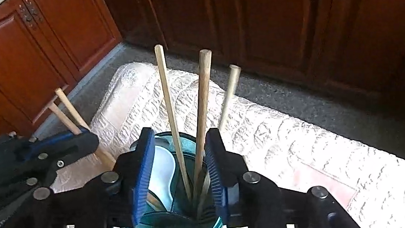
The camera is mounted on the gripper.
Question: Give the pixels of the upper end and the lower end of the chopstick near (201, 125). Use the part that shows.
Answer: (205, 49) and (195, 200)

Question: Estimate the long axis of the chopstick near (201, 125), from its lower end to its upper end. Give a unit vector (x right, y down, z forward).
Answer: [0.05, -0.82, -0.58]

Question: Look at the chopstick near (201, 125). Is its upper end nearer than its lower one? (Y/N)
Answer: Y

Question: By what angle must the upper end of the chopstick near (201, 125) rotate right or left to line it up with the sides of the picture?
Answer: Turn it 4° left

